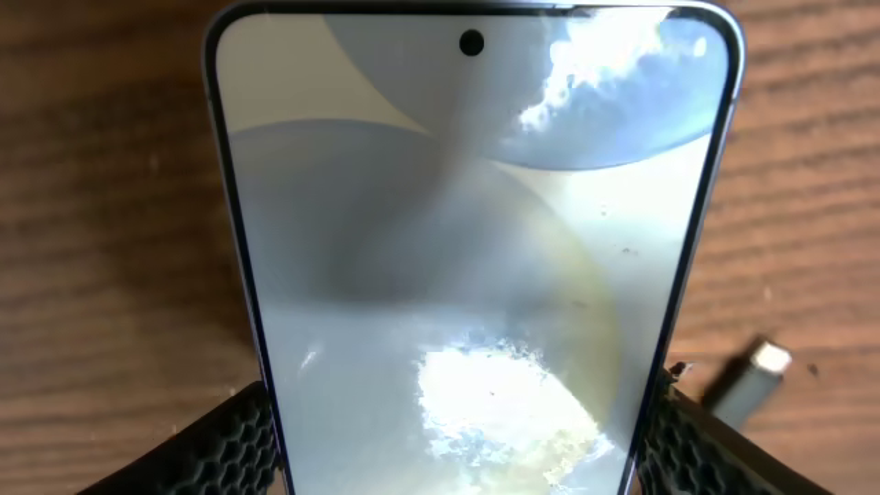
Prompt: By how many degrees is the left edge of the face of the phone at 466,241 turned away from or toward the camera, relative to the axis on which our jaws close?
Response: 1° away

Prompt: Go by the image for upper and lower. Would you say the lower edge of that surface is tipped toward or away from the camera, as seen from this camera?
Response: away

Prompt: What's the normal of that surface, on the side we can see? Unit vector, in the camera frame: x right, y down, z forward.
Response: (-0.02, 0.40, -0.92)

